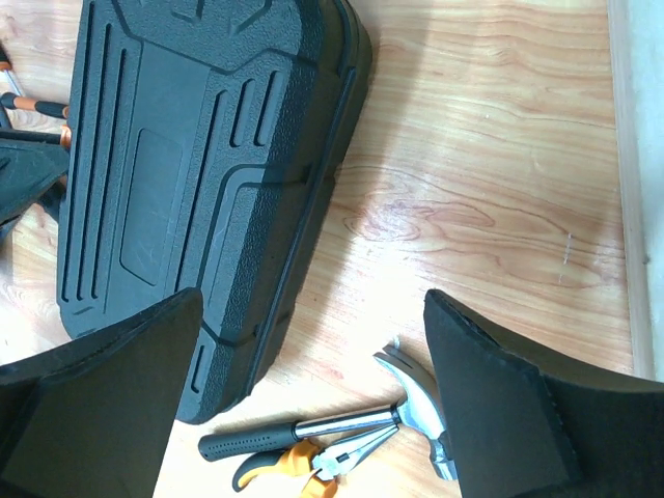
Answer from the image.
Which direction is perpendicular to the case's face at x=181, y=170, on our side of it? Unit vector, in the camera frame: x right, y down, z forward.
(-0.45, 0.17, -0.88)
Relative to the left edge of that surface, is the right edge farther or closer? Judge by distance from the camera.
Closer
